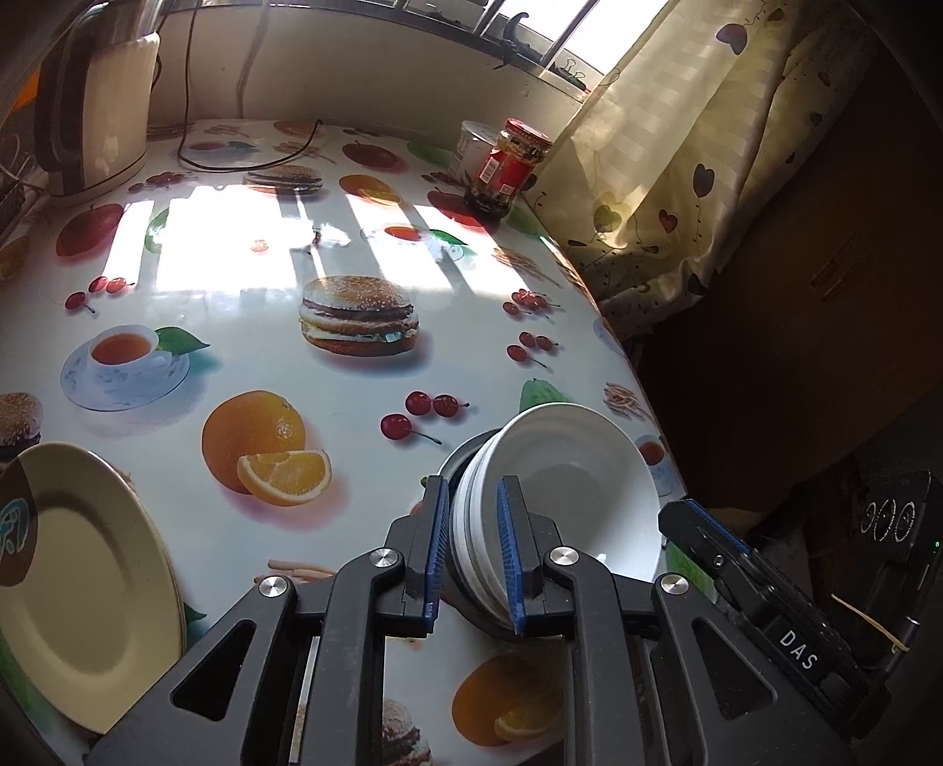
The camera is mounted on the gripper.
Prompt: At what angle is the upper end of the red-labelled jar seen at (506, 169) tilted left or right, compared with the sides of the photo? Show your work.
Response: Ends: upper (532, 127); lower (480, 213)
Result: Right by 32 degrees

